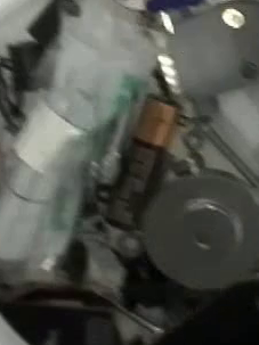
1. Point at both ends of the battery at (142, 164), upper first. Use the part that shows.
(168, 101) and (117, 227)
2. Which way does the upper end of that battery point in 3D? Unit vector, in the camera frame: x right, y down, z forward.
(0.34, -0.87, -0.36)
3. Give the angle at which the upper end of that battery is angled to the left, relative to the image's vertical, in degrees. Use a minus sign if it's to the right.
-22
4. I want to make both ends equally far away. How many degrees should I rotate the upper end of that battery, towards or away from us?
Turn it away from us by 20 degrees.
